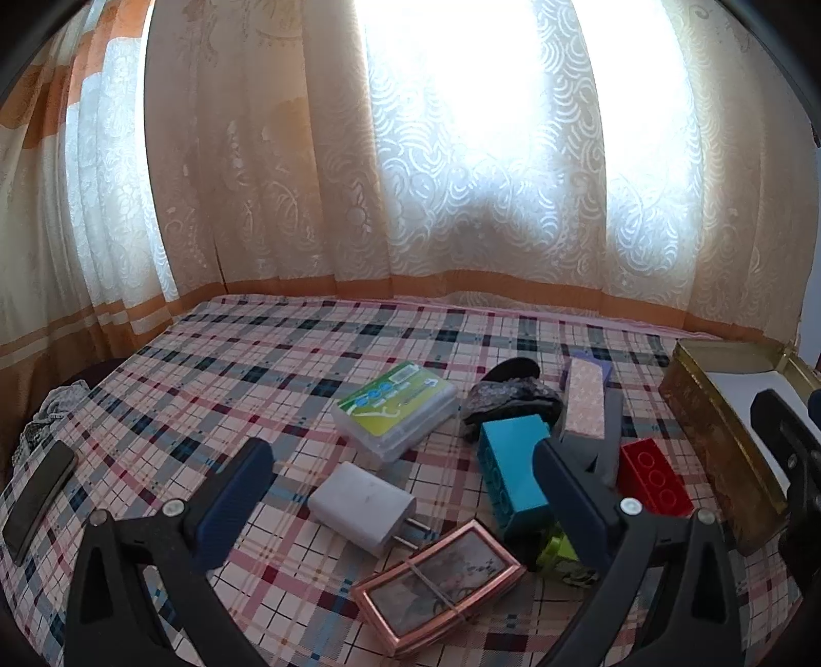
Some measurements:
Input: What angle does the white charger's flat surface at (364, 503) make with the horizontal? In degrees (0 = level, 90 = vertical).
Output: 2 degrees.
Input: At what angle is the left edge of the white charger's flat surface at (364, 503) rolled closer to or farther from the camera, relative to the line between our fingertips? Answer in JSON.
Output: {"direction": "farther", "degrees": 4}
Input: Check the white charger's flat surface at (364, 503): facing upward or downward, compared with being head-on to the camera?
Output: Up.
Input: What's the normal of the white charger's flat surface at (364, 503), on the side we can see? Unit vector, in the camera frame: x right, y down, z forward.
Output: (-0.04, -0.85, -0.52)
